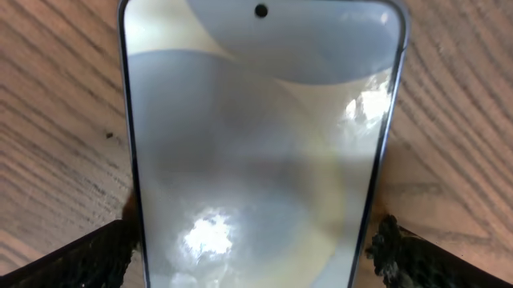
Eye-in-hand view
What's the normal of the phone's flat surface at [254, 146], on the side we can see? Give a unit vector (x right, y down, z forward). (0.01, 0.29, -0.96)
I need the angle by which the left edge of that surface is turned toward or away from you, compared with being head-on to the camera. 0 deg.
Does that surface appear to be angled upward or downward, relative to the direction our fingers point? Up.
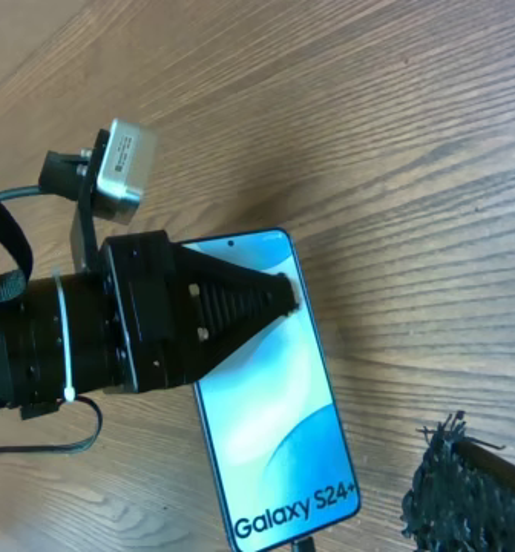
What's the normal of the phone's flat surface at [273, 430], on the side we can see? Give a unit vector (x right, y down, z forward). (0.33, -0.24, -0.91)
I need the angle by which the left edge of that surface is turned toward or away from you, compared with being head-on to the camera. Toward by 21 deg.
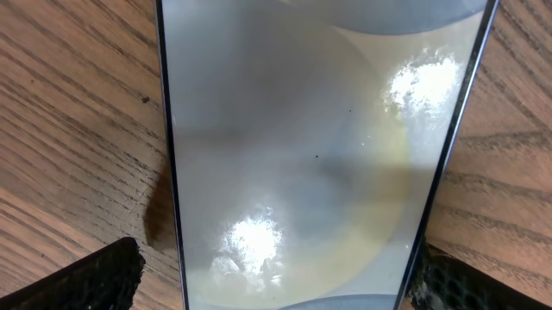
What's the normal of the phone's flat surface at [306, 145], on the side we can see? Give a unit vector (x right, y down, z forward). (-0.07, 0.36, -0.93)
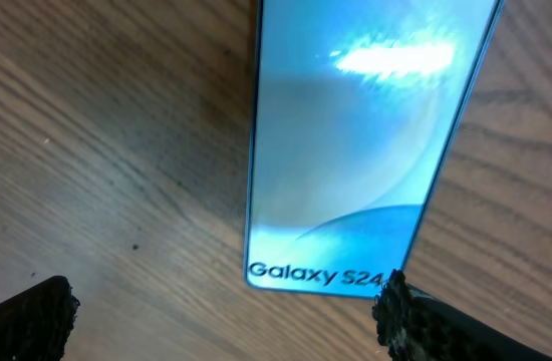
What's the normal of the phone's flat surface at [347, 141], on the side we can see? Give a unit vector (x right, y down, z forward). (0.00, 0.47, -0.88)
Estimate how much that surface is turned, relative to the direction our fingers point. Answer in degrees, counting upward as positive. -3
